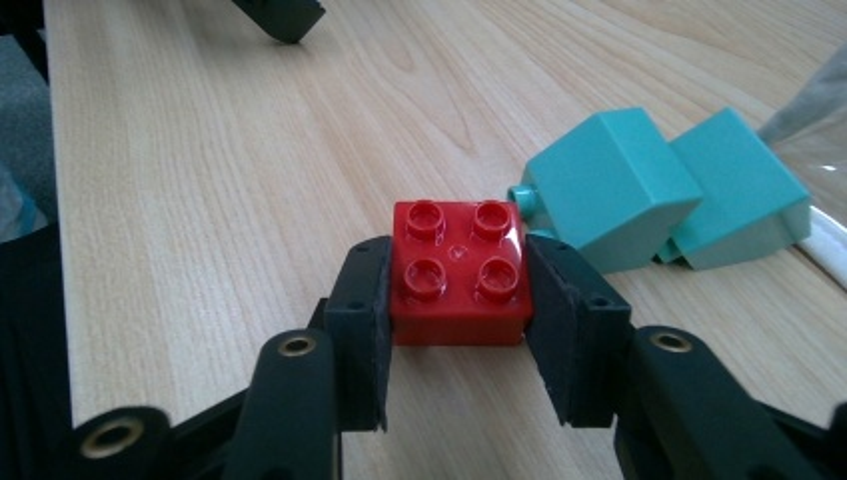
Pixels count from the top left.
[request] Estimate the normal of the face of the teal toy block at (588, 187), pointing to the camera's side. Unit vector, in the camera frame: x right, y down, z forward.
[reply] (-0.68, -0.25, -0.68)
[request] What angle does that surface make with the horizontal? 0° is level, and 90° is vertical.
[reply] 46°
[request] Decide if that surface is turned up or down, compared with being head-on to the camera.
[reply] Up
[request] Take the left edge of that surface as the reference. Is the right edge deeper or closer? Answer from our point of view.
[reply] Closer
